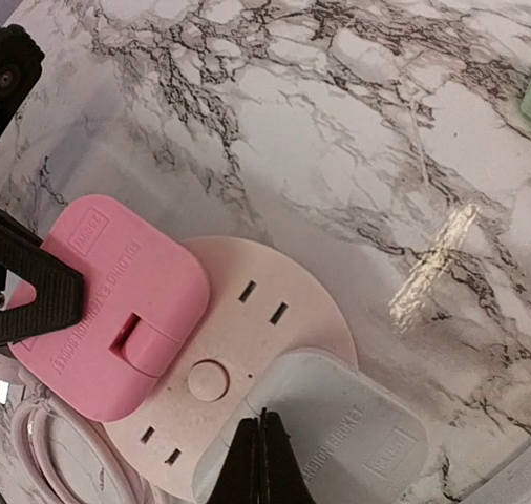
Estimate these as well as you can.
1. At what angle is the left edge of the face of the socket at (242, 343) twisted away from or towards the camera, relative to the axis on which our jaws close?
12 degrees away
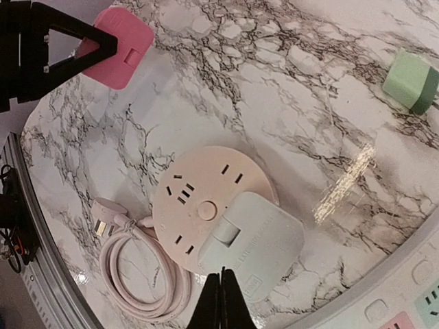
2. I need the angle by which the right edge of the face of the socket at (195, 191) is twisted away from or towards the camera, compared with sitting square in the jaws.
21 degrees towards
